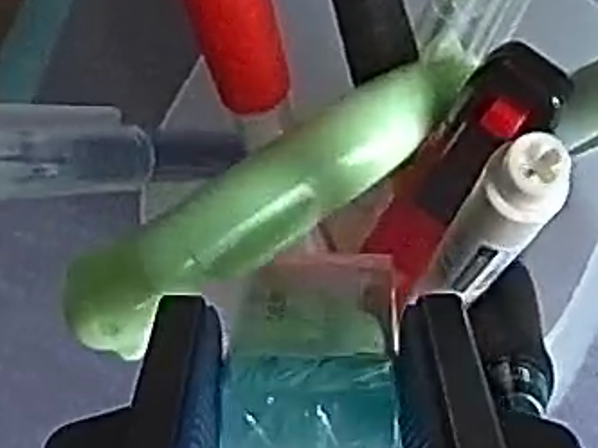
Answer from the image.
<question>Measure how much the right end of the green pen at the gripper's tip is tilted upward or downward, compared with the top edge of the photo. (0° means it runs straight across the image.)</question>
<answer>Up by 32 degrees</answer>
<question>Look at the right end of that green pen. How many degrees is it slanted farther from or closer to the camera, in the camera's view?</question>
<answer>Farther by 3 degrees</answer>
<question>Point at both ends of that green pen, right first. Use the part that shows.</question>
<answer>column 457, row 81 and column 67, row 326</answer>
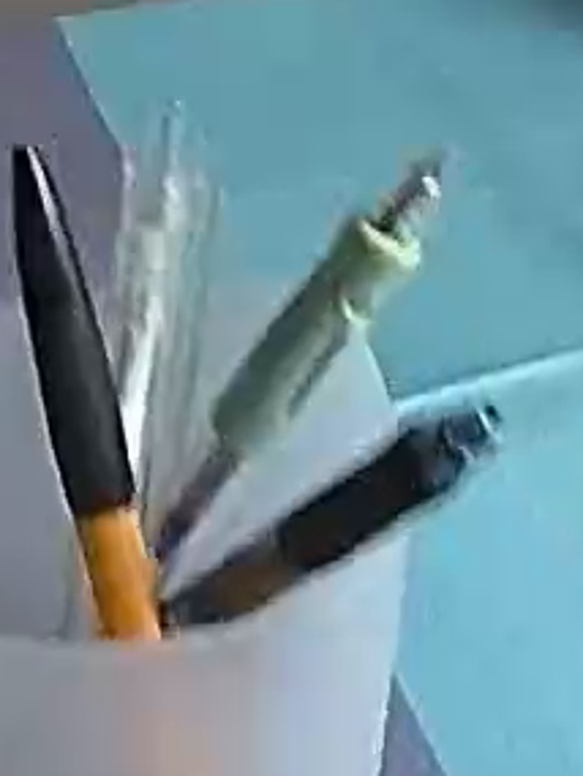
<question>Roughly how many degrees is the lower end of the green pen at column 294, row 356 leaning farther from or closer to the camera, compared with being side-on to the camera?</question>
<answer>Farther by 6 degrees</answer>
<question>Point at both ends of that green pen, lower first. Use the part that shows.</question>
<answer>column 148, row 551 and column 438, row 159</answer>
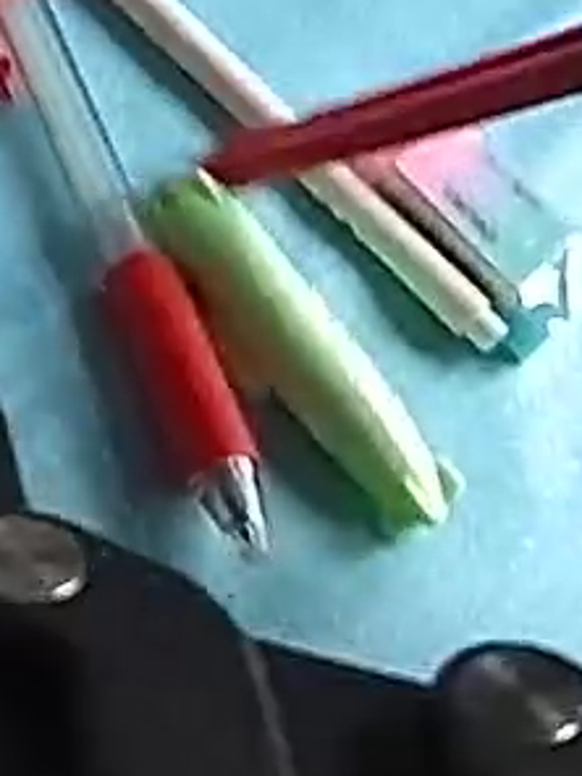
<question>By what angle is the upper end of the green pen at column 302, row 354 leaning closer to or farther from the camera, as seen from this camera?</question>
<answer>Farther by 9 degrees</answer>
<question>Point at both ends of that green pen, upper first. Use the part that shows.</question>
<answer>column 167, row 178 and column 433, row 529</answer>
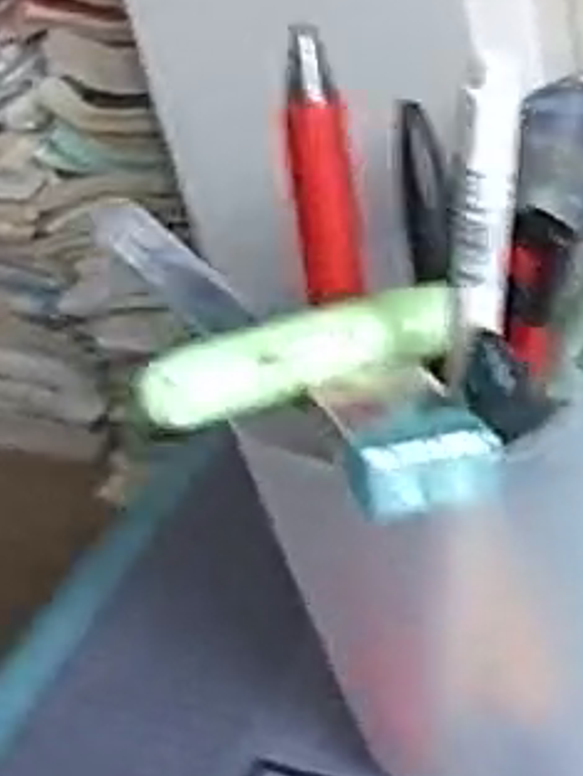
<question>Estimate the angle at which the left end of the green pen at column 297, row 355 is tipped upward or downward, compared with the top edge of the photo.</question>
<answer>Down by 16 degrees</answer>
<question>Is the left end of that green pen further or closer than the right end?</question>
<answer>Closer</answer>
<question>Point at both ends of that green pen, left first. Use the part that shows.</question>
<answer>column 136, row 402 and column 458, row 311</answer>
